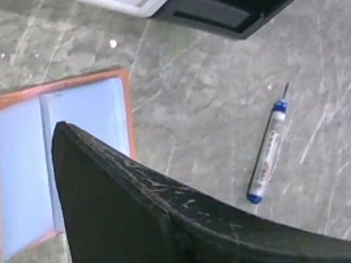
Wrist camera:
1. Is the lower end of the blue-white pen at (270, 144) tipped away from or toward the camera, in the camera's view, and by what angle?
21 deg toward
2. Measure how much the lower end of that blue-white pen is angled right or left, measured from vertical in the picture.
15 deg left
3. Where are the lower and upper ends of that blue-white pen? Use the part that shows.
(254, 204) and (287, 84)
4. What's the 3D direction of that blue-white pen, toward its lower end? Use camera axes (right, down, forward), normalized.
[-0.29, 0.90, -0.33]
